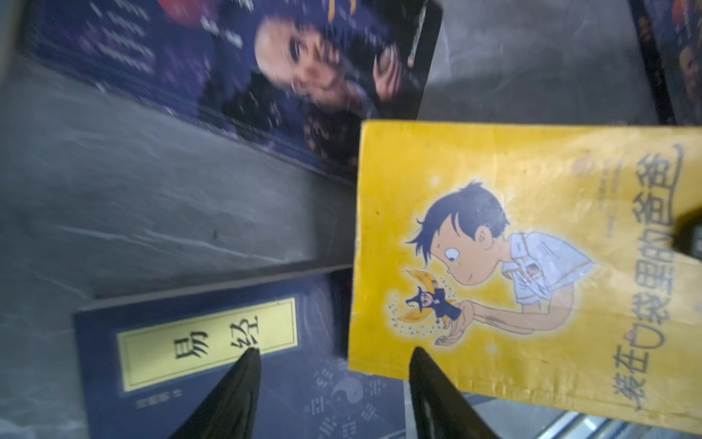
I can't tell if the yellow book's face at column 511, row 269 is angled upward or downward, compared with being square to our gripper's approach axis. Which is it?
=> up
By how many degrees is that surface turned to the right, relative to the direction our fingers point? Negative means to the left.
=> -7
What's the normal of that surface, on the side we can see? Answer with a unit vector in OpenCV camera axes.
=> [-0.04, 0.01, -1.00]
